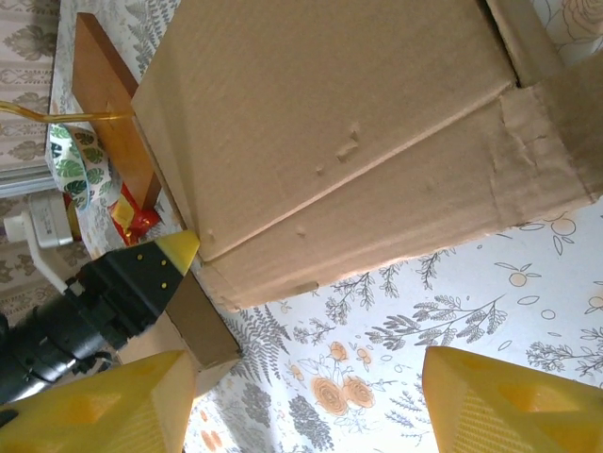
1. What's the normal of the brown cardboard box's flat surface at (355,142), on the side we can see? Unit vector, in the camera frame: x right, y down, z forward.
x=-0.65, y=0.31, z=-0.69
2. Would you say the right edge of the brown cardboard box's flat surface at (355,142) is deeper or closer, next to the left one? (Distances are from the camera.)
Closer.
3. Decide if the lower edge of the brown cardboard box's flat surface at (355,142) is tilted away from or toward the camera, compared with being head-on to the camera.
Away.
